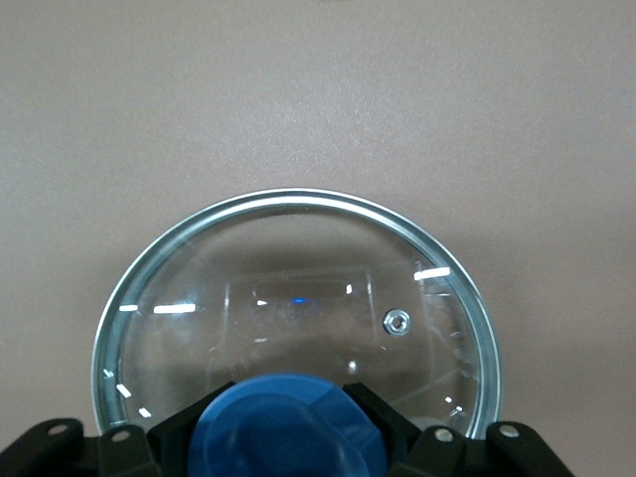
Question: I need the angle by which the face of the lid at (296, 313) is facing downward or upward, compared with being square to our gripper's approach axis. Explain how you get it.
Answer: Normal (right, down, forward): x=0.00, y=0.09, z=-1.00
Fingers: x=0.01, y=-0.08, z=1.00
Result: down by 1°

